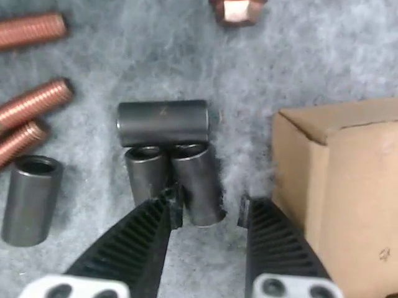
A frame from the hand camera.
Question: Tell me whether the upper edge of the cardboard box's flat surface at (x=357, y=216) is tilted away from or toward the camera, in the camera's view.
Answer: toward the camera

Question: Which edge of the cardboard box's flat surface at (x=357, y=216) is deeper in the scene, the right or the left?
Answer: the right edge

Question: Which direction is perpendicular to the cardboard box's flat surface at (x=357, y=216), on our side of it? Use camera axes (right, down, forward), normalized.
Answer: x=0.12, y=0.32, z=-0.94

